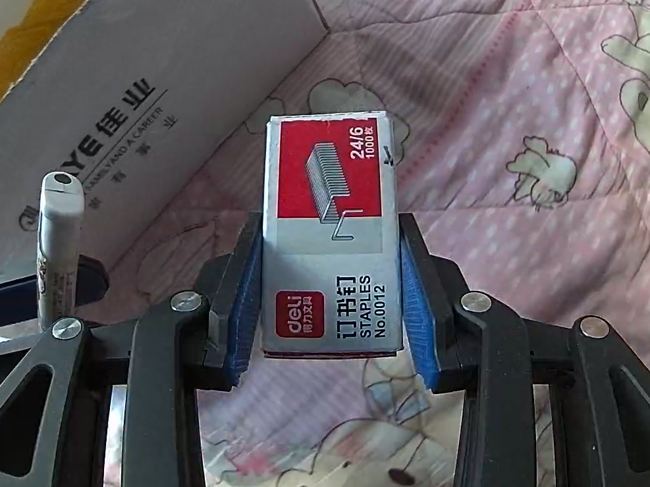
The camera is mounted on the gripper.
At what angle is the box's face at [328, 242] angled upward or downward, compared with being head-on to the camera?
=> 6° up
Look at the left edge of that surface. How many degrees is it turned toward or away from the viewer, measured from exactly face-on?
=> 4° away
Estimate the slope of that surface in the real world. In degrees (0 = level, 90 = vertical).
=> 17°
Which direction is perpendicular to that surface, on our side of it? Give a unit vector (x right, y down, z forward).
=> (-0.07, -0.10, -0.99)
